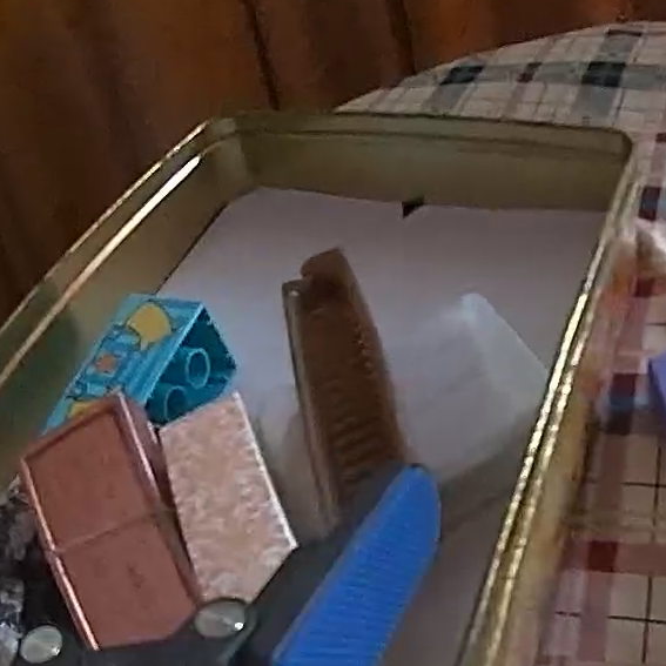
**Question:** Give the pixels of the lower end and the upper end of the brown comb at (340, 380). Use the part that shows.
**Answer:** (369, 508) and (320, 250)

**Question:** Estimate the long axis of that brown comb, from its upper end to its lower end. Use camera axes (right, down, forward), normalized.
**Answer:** x=0.11, y=0.65, z=-0.75

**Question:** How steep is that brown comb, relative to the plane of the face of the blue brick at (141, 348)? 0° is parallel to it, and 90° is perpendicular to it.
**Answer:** 0°

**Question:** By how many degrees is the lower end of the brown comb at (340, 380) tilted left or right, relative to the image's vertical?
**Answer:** Right by 11°

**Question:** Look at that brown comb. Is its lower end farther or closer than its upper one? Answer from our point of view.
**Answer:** Closer

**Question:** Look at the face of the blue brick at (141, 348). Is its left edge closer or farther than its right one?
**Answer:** Farther

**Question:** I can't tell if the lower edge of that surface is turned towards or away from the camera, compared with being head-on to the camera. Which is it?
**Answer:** Towards the camera

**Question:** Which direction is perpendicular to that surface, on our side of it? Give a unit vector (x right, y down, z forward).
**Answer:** x=-0.31, y=-0.70, z=-0.65

